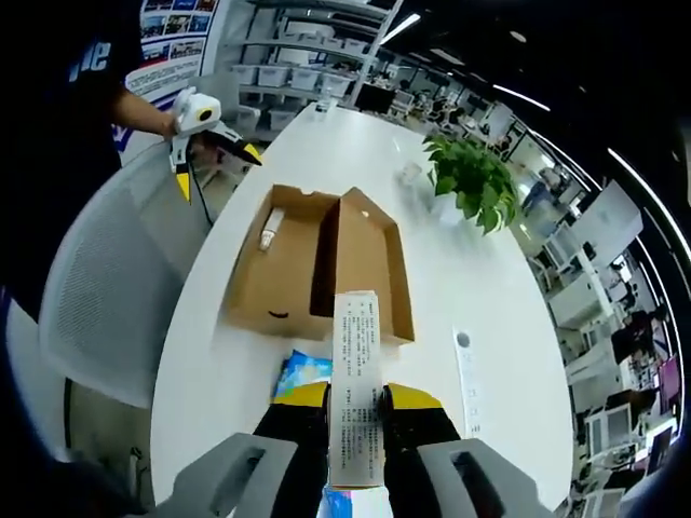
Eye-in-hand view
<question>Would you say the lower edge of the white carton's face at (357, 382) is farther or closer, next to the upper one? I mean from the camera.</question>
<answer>closer</answer>
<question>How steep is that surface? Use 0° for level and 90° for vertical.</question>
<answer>16 degrees</answer>
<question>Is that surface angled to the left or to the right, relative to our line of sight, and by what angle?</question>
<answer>3 degrees to the right</answer>
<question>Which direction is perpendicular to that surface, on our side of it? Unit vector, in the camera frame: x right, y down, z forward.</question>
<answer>x=0.01, y=-0.68, z=-0.73</answer>
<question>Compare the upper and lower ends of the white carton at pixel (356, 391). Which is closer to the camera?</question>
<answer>the lower end</answer>
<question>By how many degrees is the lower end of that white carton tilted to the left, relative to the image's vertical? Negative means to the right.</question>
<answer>0</answer>
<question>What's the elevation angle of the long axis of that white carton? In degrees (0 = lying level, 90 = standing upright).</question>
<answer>3 degrees</answer>
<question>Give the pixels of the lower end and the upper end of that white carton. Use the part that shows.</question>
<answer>(356, 488) and (355, 291)</answer>
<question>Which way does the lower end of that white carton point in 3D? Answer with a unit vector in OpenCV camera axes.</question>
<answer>x=-0.02, y=0.73, z=-0.68</answer>
